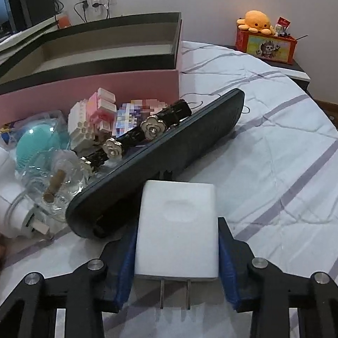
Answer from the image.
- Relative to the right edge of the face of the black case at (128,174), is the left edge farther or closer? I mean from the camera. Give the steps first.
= Normal (right, down, forward): (0.68, 0.38, -0.63)
Result: closer
